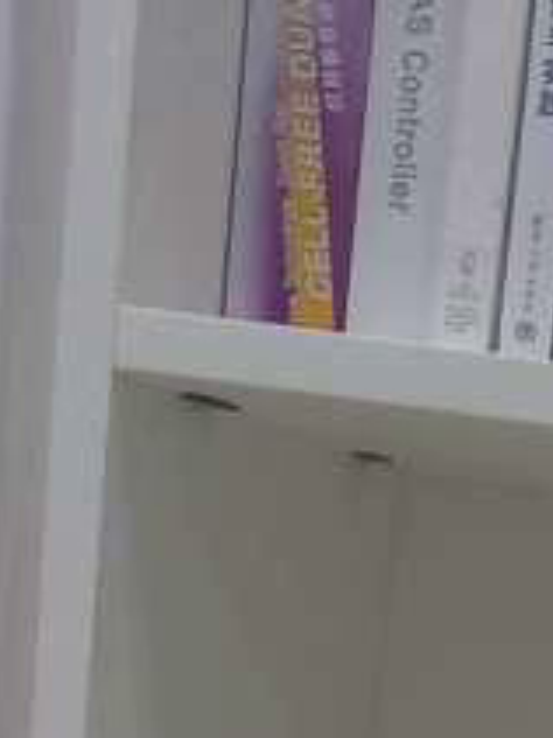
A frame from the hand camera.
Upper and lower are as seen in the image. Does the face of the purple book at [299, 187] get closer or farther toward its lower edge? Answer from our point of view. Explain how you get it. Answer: Normal (right, down, forward): [-0.42, -0.16, -0.89]
Result: closer
